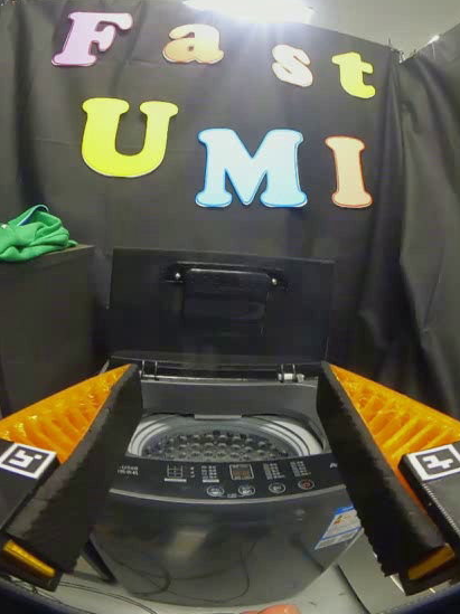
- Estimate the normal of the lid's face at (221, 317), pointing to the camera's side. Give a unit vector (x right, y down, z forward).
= (0.12, 0.18, -0.98)
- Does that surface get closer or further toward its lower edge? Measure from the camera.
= further
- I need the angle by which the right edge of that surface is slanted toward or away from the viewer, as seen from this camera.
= away from the viewer by 6 deg
